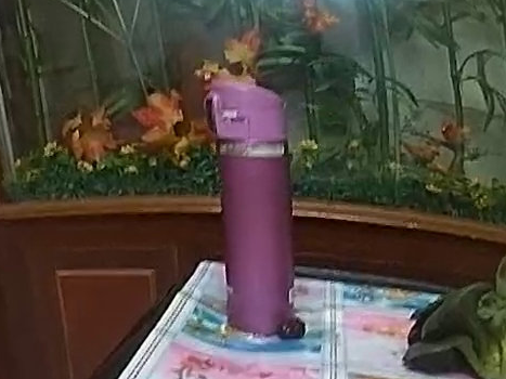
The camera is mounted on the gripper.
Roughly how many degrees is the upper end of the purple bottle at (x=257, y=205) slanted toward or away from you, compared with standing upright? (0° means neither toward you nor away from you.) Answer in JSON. {"direction": "toward", "degrees": 1}
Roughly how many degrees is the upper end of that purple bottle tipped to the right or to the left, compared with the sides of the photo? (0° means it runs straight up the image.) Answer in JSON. {"direction": "left", "degrees": 5}
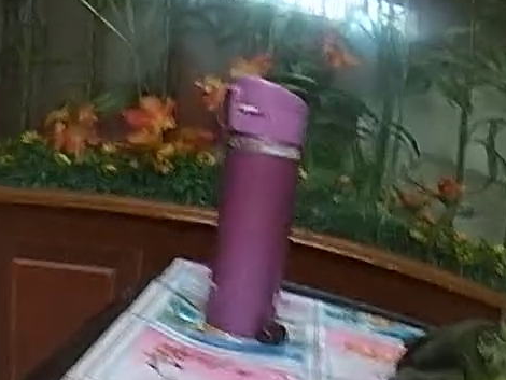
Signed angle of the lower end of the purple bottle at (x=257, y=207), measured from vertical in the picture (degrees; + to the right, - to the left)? -7
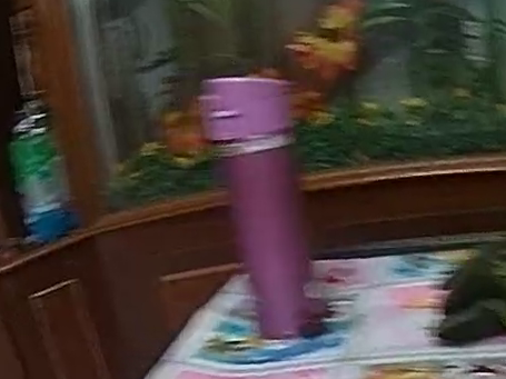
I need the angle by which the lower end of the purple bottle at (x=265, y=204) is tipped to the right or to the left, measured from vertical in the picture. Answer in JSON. {"direction": "right", "degrees": 9}
